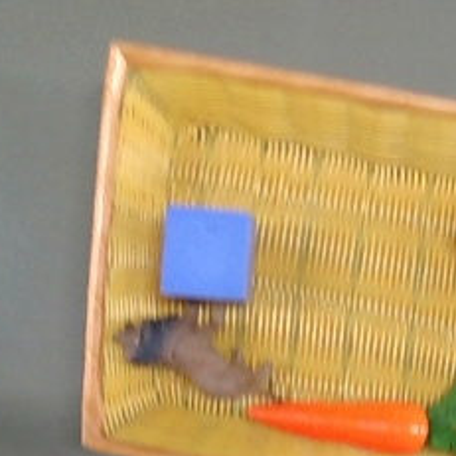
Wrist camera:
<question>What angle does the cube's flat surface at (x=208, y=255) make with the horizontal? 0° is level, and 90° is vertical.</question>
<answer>3 degrees</answer>
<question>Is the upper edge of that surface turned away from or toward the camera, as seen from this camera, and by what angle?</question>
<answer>away from the camera by 6 degrees</answer>
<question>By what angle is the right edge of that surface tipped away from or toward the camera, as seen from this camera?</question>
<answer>toward the camera by 8 degrees</answer>
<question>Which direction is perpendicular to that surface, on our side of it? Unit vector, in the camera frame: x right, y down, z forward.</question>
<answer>(-0.12, -0.13, -0.98)</answer>
